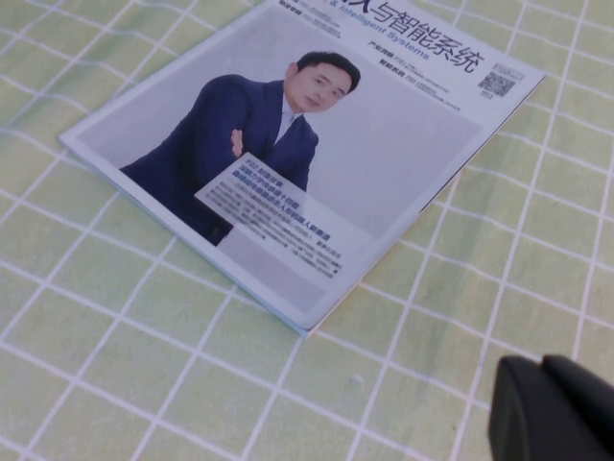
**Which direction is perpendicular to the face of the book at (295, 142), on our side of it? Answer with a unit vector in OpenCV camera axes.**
(0.09, -0.54, -0.84)

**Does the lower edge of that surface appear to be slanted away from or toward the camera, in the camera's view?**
Toward the camera

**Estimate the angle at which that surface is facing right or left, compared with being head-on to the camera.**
Right by 5 degrees

